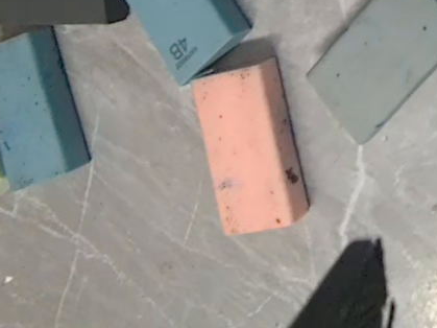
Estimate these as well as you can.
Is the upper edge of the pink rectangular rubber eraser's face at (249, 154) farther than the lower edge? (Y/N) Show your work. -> Normal (right, down, forward): [-0.60, 0.33, -0.73]
Result: N
